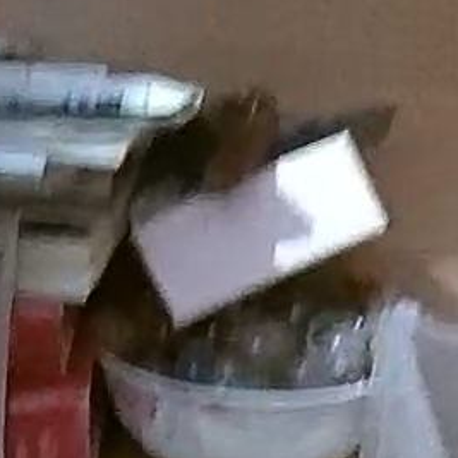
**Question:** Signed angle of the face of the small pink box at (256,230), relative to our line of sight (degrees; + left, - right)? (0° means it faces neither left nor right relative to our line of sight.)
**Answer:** -6

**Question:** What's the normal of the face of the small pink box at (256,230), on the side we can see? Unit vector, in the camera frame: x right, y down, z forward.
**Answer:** (0.08, -0.02, -1.00)

